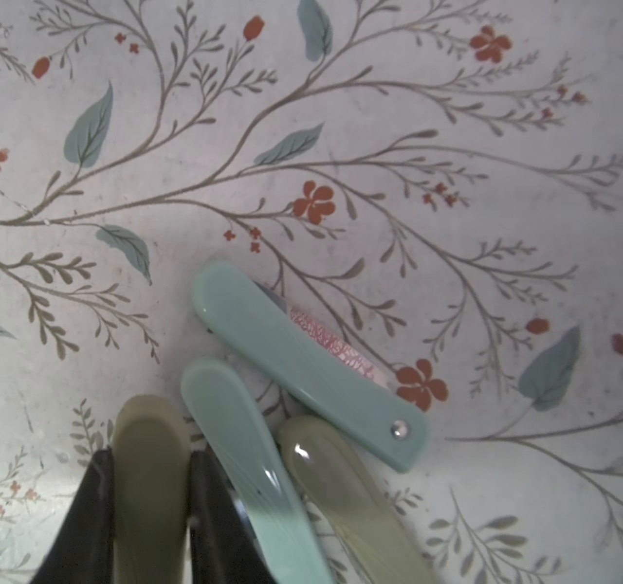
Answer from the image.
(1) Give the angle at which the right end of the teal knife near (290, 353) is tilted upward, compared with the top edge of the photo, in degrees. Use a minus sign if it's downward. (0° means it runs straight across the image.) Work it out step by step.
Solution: Ends: right (418, 459); left (196, 276)
Result: -39
